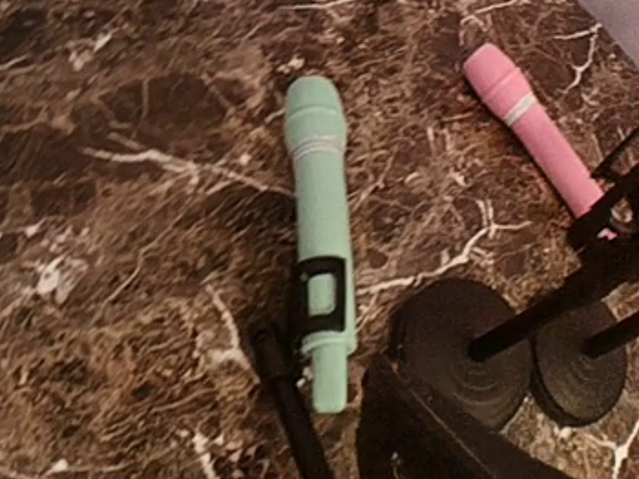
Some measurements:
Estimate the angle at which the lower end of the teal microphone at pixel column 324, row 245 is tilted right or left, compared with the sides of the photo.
Right by 3 degrees

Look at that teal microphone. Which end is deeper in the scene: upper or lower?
The upper end

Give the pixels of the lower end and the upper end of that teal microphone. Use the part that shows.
column 327, row 414 and column 310, row 76

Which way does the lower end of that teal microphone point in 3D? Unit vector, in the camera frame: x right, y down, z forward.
x=0.06, y=0.88, z=-0.48

